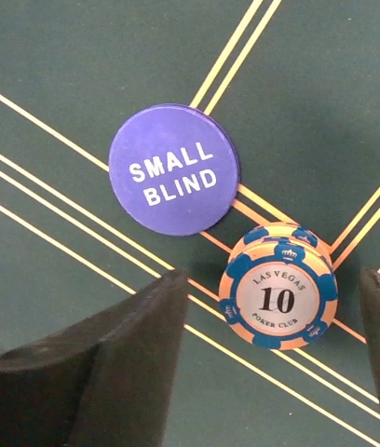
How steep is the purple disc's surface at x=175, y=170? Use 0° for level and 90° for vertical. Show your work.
Normal (right, down, forward): [-0.27, 0.31, -0.91]
Up: [-0.27, 0.31, -0.91]
Result: 0 degrees
